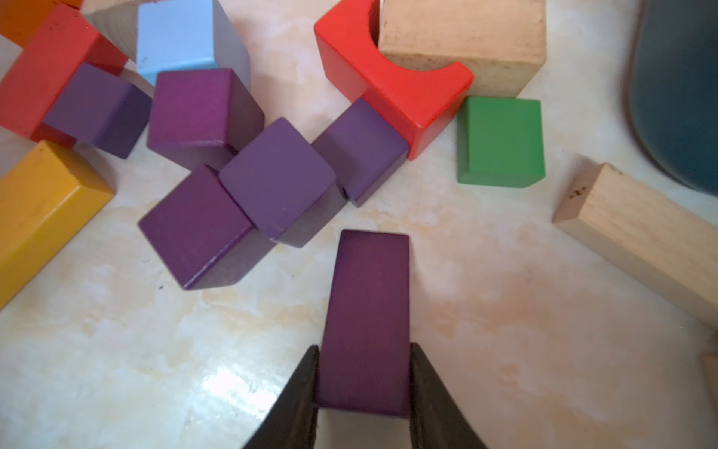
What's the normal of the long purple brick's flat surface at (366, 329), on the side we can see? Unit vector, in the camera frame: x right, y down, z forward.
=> [-0.02, -0.47, -0.88]
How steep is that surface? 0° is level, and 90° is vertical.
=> 18 degrees
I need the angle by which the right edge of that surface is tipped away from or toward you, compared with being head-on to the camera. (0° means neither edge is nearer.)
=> 0 degrees
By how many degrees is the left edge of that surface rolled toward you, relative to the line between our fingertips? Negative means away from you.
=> -1
